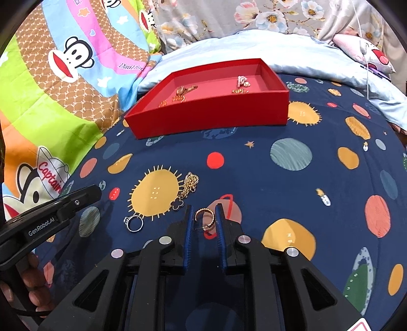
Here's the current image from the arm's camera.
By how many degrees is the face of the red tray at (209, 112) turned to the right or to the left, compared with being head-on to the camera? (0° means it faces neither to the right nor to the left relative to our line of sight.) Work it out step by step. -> Normal (right, down, forward): [-0.15, 0.77, -0.62]
Result: left by 9 degrees
